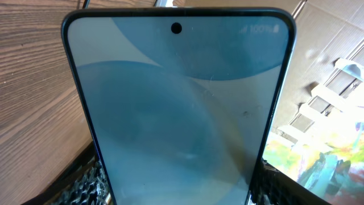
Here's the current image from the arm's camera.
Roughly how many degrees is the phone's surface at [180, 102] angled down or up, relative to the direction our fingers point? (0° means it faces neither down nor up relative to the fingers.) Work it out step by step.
Normal (right, down, forward): [-0.01, 0.46, -0.89]
Fingers: [0.01, -0.44, 0.90]
Result: 2° down

